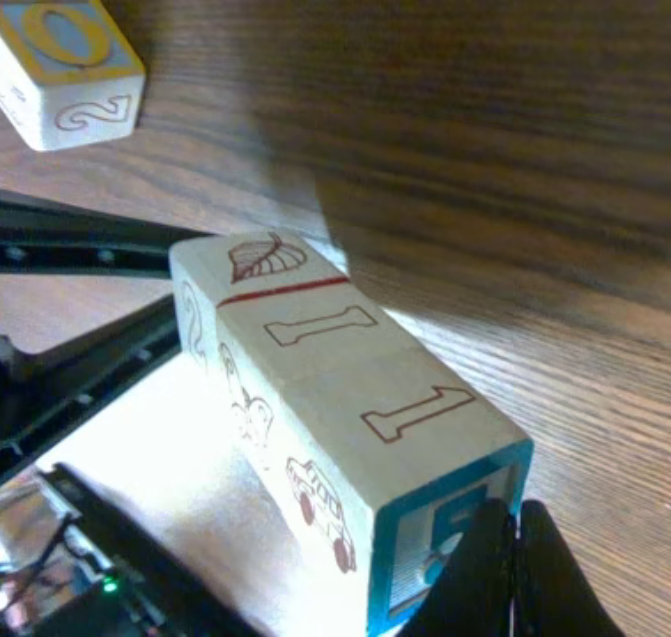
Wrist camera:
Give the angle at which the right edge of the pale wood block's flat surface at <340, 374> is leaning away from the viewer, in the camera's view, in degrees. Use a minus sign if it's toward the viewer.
-4
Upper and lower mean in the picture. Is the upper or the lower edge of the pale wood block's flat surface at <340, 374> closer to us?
Lower.
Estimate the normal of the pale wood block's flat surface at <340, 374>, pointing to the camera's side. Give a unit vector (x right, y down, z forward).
(-0.03, -0.84, -0.54)
